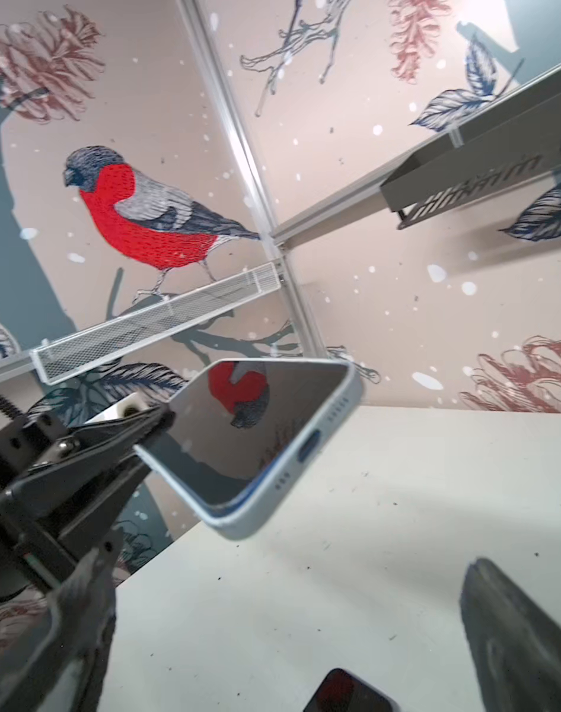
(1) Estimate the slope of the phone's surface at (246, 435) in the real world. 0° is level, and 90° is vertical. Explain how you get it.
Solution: Normal (right, down, forward): [-0.56, -0.76, -0.32]
Up: [-0.36, -0.91, -0.18]
Result: 17 degrees
